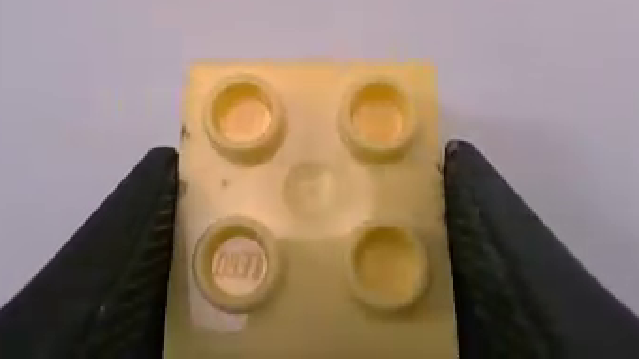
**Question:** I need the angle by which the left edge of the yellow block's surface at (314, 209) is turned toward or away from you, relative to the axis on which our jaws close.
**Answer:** 0 degrees

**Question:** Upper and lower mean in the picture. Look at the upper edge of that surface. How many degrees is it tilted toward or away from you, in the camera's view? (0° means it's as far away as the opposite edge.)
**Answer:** 7 degrees away from me

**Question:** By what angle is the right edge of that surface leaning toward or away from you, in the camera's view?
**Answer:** 0 degrees

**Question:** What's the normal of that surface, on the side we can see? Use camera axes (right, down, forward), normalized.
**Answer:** [0.01, -0.15, -0.99]

